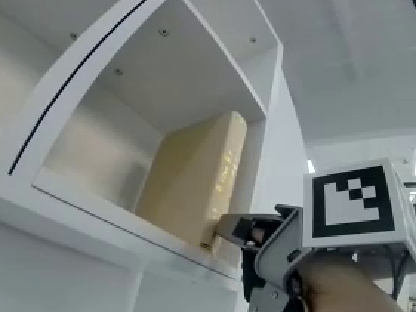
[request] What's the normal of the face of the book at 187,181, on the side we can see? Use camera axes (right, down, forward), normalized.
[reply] [-0.59, -0.58, -0.56]
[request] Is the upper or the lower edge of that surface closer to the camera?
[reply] lower
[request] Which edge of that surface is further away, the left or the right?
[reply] left
